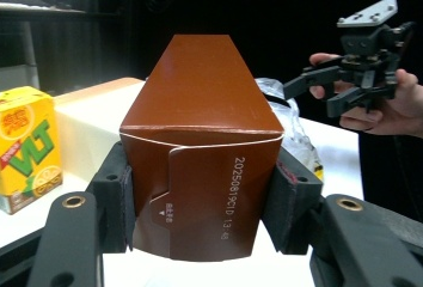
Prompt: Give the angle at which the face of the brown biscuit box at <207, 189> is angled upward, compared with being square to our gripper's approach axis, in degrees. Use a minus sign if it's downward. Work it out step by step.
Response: Normal (right, down, forward): x=0.14, y=0.43, z=-0.89
Fingers: x=-0.15, y=-0.30, z=0.94
Result: -8

